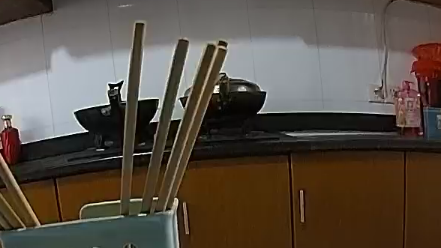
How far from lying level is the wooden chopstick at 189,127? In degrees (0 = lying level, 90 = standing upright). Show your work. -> Ends: upper 217,45; lower 162,211
Axis, lower to upper (right, down, forward): x=0.32, y=-0.92, z=-0.22
Up: x=-0.07, y=-1.00, z=0.00
Result: 64°
